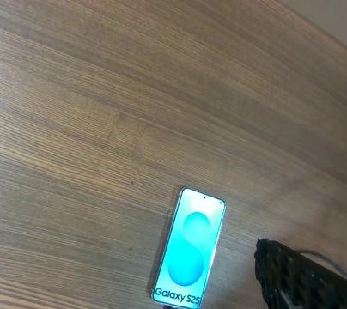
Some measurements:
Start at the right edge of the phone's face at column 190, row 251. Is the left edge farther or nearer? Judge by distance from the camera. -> Nearer.
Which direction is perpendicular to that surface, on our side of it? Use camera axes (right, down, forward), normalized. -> x=0.41, y=-0.09, z=-0.91
